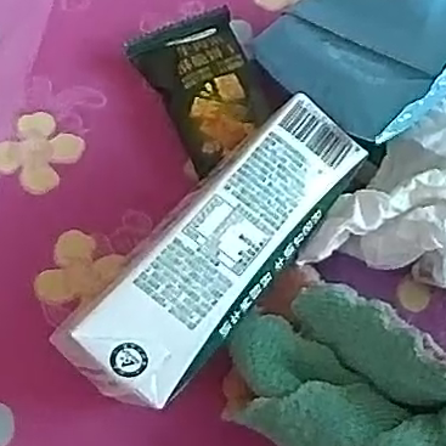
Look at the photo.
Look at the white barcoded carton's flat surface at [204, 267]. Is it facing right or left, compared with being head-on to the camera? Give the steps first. Normal (right, down, forward): x=0.30, y=-0.24, z=-0.92
Result: Right
